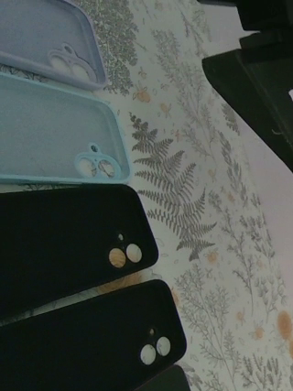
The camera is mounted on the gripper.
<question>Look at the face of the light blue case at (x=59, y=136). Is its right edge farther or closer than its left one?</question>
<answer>farther</answer>
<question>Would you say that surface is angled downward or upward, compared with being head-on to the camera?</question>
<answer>up</answer>
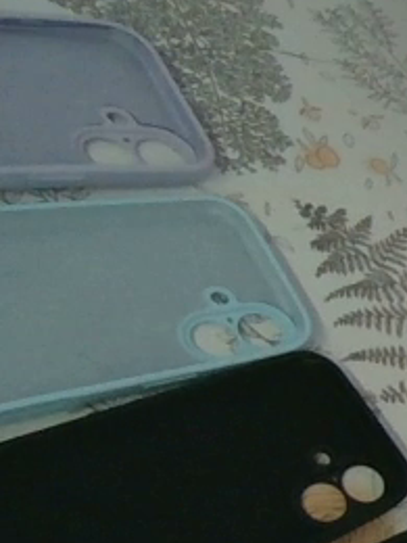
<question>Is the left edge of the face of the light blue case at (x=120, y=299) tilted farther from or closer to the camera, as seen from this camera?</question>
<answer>closer</answer>
